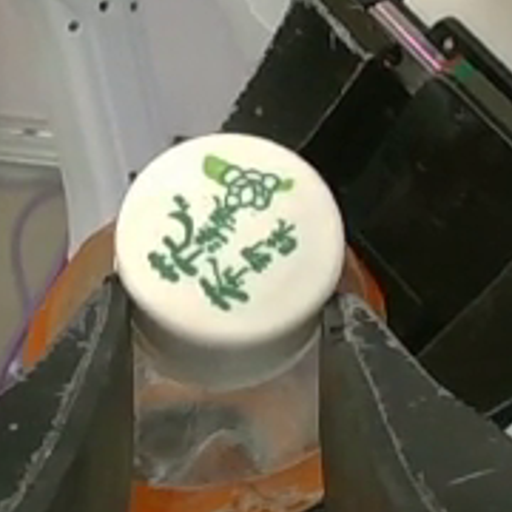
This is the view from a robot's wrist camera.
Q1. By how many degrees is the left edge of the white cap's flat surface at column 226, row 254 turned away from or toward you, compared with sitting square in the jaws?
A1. toward me by 1 deg

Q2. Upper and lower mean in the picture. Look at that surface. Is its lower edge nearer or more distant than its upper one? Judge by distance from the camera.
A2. nearer

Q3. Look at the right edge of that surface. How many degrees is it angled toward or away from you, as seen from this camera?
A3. 0 deg

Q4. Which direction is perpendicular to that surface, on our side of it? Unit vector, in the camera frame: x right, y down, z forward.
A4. [0.02, -0.48, -0.88]

